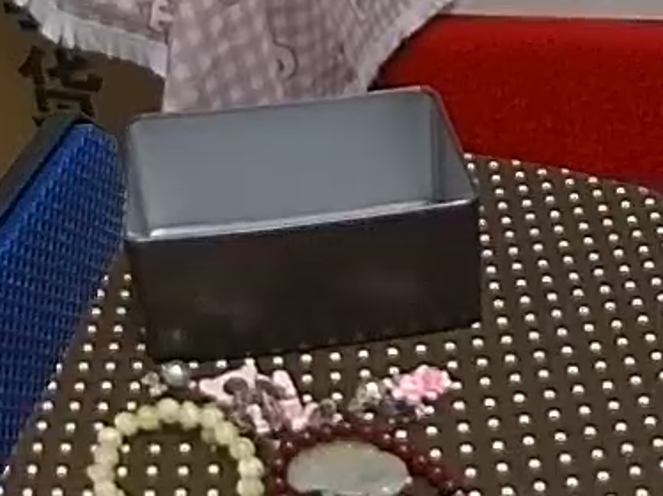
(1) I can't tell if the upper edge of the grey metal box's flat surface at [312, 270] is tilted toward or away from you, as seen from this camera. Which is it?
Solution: toward
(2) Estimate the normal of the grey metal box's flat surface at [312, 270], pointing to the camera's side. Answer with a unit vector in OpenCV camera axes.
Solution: x=0.11, y=0.61, z=-0.78
